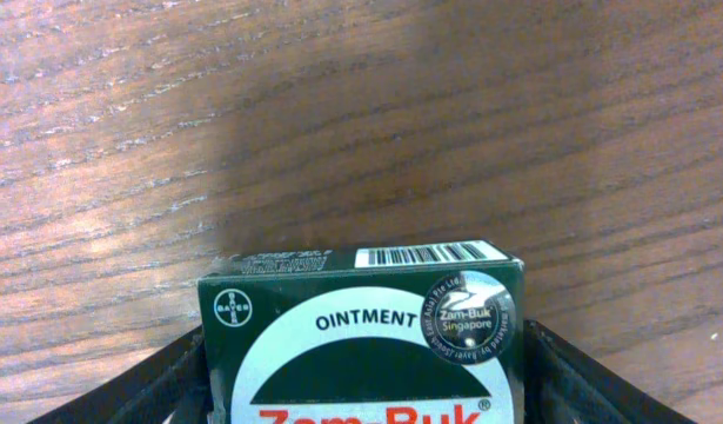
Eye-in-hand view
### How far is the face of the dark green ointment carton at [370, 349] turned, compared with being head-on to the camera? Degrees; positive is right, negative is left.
-2

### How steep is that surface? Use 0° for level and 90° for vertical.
2°

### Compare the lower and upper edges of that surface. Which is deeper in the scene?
The lower edge

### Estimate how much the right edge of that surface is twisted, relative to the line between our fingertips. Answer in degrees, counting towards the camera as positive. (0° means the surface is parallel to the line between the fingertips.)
1

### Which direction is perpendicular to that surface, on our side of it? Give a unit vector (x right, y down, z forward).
[-0.06, 0.08, -1.00]

